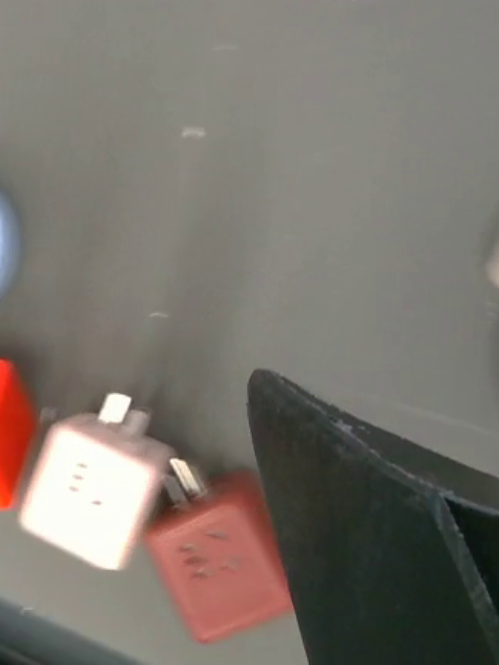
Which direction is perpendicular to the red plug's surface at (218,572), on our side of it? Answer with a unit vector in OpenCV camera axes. [-0.05, -0.04, -1.00]
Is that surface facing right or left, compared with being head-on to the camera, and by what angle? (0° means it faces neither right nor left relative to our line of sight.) Left by 7 deg.
